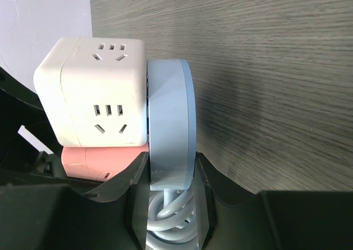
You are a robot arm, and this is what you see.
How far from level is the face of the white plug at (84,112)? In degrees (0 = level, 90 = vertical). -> 68°
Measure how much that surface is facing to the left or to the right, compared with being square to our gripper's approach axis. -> 6° right
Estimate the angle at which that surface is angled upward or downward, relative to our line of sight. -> 37° down
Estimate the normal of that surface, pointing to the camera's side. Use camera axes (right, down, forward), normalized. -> x=0.10, y=0.63, z=-0.77
